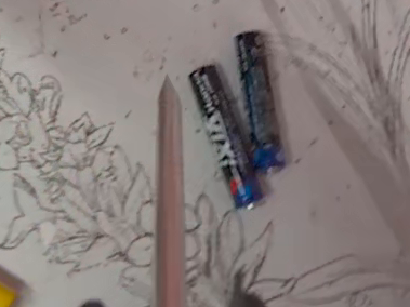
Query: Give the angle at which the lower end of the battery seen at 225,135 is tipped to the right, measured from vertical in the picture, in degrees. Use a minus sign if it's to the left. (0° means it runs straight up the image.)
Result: 19
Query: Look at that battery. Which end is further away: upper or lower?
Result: The upper end.
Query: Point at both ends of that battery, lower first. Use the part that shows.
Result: 250,207 and 202,66
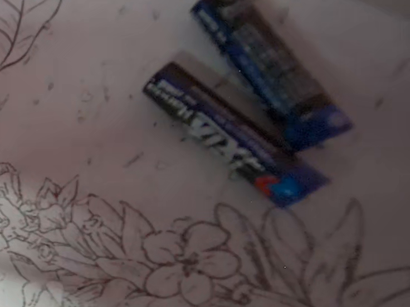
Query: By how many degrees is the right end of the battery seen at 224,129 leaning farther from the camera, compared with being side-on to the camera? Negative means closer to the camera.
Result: -3
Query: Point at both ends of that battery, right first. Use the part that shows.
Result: 304,197 and 157,72
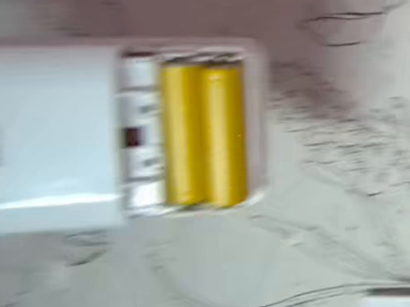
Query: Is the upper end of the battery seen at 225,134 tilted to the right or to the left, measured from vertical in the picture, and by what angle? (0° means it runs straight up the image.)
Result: 3 deg to the left.
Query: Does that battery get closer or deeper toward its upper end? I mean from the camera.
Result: Closer.
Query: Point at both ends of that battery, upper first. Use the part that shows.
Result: 221,63 and 228,207
